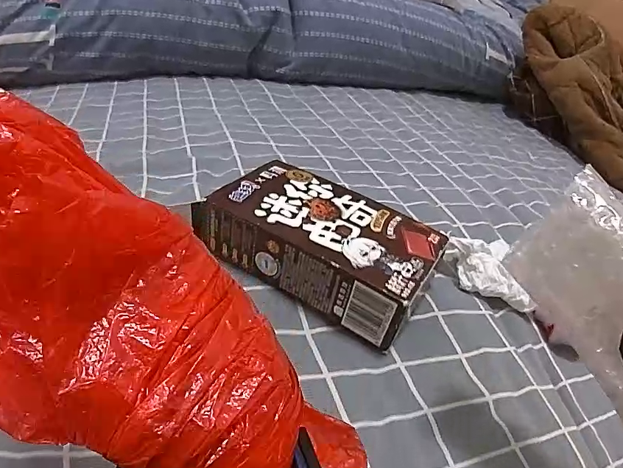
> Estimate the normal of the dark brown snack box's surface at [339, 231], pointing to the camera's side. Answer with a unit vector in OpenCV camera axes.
(0.17, -0.80, -0.57)
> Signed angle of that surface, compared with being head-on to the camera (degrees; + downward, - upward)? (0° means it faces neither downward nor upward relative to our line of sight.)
-56
